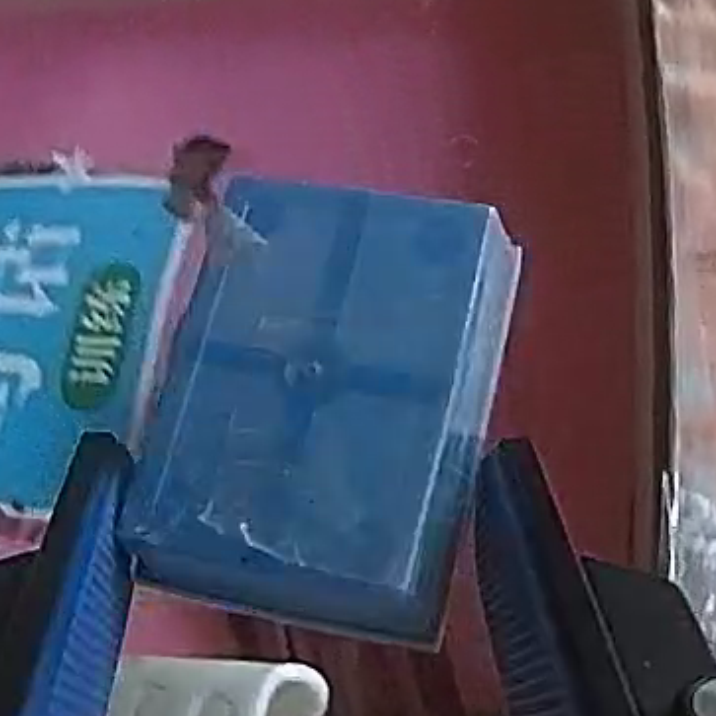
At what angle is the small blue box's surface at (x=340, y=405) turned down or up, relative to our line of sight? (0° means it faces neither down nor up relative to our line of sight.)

up by 16°

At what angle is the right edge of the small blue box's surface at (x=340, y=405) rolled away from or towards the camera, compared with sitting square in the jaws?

towards the camera by 7°

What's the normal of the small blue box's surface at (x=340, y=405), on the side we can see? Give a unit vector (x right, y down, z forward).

(-0.07, -0.32, -0.95)

